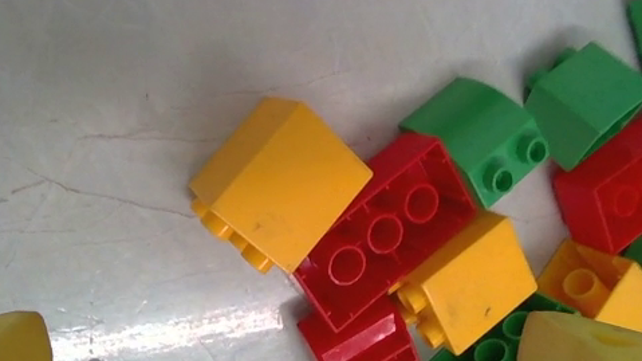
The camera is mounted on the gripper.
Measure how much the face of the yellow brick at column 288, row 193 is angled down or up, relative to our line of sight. Down by 13 degrees.
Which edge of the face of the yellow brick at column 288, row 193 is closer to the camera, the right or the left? The left edge.
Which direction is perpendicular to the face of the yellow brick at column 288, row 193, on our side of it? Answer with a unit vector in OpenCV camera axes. [0.39, 0.18, -0.90]
